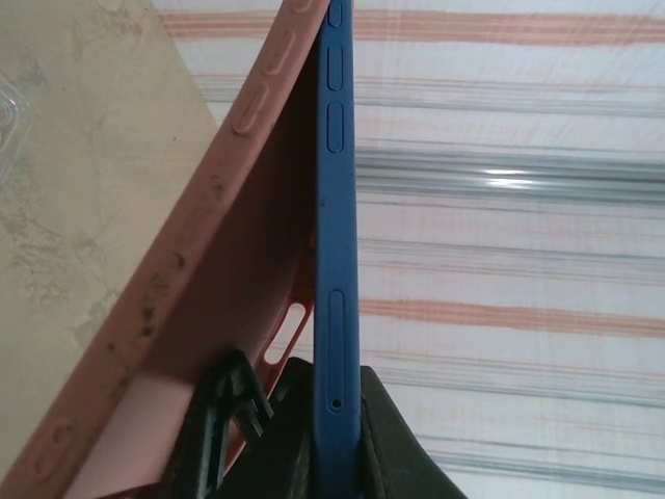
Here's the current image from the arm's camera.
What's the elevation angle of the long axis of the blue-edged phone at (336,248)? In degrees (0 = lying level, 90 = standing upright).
5 degrees
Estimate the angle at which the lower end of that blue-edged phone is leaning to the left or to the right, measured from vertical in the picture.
0 degrees
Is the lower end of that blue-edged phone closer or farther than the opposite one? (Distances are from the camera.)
closer
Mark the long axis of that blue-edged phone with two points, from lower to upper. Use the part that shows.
(338,498) and (334,0)
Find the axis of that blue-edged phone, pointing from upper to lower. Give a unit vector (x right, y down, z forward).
[0.00, 0.97, -0.26]
